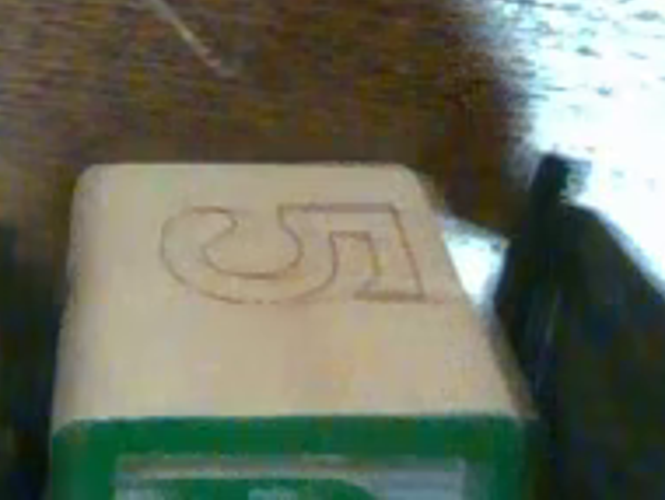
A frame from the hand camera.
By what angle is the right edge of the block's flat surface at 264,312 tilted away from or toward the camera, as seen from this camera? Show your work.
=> Normal (right, down, forward): (0.04, -0.82, -0.57)
Result: Away from the camera by 1°
